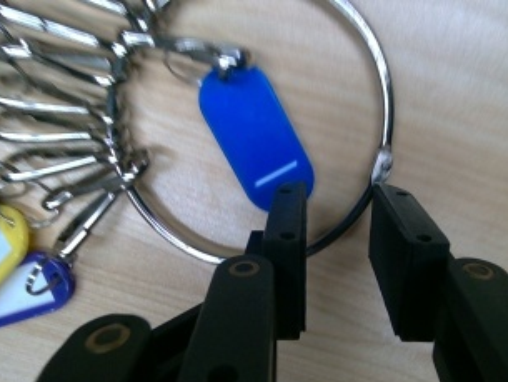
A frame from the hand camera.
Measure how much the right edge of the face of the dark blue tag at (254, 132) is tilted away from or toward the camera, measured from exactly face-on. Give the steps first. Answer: Normal (right, down, forward): (-0.12, 0.19, -0.97)
Result: 7 degrees toward
